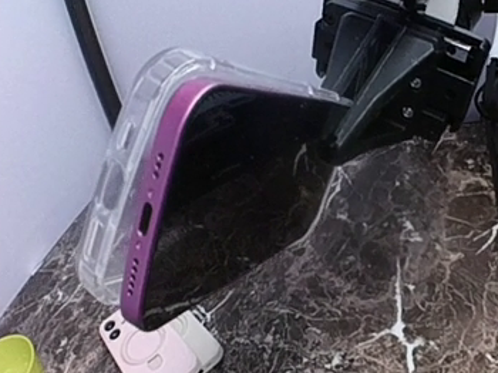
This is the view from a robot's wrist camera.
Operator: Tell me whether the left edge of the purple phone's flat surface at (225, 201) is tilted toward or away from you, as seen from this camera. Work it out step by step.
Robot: Normal (right, down, forward): (0.84, 0.38, -0.40)
Result: Toward.
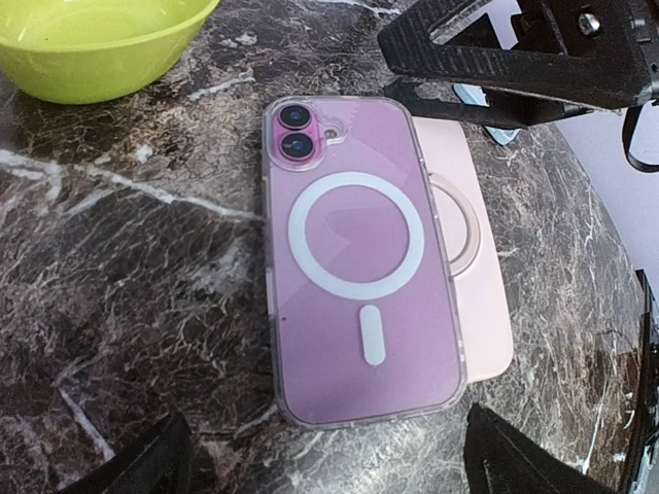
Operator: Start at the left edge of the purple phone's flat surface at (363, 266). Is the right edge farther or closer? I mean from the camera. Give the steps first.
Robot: Normal (right, down, forward): (0.16, -0.35, -0.92)
Result: Farther.
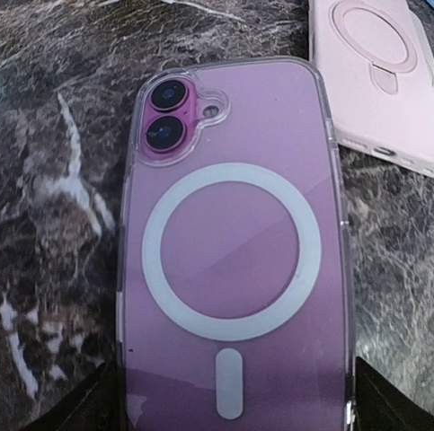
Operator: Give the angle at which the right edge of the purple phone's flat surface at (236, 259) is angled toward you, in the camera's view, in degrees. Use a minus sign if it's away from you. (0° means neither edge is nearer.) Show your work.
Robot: Normal (right, down, forward): (-0.17, -0.28, -0.94)
Result: 6
